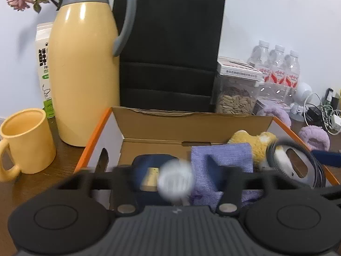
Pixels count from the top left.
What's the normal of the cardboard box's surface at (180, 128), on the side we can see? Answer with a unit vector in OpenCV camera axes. x=0.06, y=0.52, z=-0.85
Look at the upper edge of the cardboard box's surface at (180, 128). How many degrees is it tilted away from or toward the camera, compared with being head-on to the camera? toward by 32°
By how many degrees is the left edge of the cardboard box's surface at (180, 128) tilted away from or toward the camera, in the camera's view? toward by 7°
